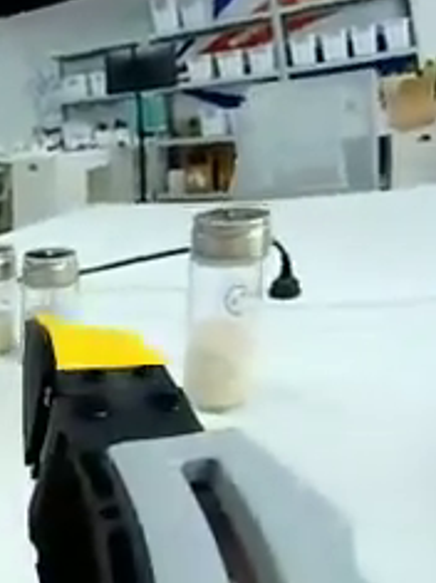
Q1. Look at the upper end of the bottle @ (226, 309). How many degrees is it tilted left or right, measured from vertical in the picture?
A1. Right by 7 deg.

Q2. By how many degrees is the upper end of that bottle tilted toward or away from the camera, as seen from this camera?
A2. Toward the camera by 23 deg.

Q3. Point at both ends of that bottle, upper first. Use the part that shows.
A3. (234, 206) and (209, 410)

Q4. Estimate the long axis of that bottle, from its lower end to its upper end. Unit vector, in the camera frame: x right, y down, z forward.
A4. x=0.04, y=-0.94, z=-0.35

